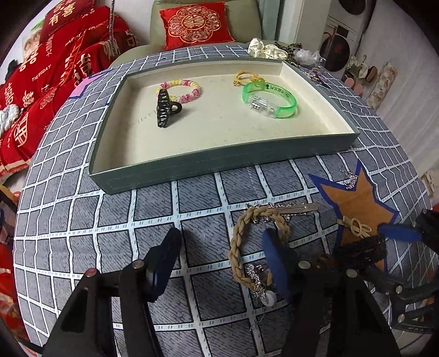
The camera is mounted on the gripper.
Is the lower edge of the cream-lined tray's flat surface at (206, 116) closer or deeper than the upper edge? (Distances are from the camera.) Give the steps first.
Normal (right, down, forward): [0.03, -0.51, -0.86]
Result: Closer.
